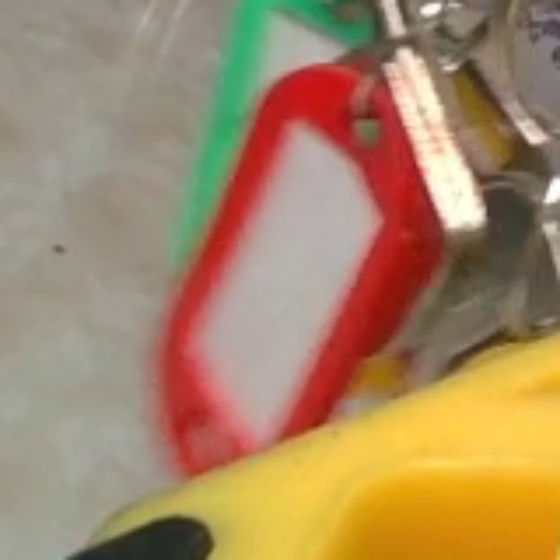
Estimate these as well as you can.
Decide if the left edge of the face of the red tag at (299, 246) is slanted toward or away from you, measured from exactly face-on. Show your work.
Normal (right, down, forward): (-0.74, 0.13, -0.66)
Result: away
